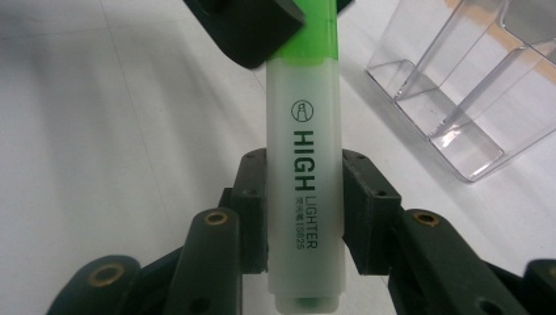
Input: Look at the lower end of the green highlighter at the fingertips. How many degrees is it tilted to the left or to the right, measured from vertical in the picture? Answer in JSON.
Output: {"direction": "right", "degrees": 1}
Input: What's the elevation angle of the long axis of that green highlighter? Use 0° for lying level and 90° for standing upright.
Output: 38°
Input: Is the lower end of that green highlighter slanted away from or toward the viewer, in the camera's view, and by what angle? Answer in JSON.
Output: {"direction": "away", "degrees": 7}
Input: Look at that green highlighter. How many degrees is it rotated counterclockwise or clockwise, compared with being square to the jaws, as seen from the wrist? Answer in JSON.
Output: {"direction": "CCW", "degrees": 2}
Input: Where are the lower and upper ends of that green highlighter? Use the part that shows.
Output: (308, 314) and (304, 0)
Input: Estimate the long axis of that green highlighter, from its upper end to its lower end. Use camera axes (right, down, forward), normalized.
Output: (0.02, 1.00, 0.09)
